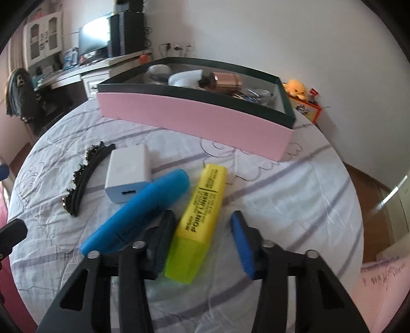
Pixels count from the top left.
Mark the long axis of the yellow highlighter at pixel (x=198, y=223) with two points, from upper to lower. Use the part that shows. (x=217, y=164) and (x=178, y=282)
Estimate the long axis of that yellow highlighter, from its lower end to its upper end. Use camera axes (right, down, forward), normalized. [0.26, -0.68, 0.69]
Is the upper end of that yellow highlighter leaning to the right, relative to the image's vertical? Yep.
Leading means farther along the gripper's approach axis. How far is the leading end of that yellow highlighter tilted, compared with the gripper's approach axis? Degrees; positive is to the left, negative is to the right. -19
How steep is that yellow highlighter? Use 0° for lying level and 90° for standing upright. 1°.
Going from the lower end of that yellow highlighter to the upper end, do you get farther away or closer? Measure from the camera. Farther away.
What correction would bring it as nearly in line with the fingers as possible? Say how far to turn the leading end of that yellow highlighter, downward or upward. Turn it 33° down.
